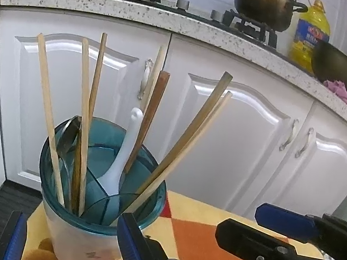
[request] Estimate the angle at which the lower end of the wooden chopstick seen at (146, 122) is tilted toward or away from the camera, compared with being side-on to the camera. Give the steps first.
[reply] Ends: lower (125, 173); upper (165, 71)
Axis, upper to lower (right, down, forward): x=-0.40, y=0.90, z=0.16
Result: 10 degrees away from the camera
